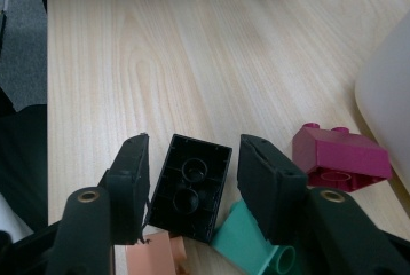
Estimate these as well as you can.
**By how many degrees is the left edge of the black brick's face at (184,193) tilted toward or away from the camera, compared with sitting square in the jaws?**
Away by 3 degrees

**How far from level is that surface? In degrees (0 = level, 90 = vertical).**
1 degree

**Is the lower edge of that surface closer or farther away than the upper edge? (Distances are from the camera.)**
Closer

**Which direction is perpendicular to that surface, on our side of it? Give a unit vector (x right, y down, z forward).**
[0.07, -0.41, -0.91]

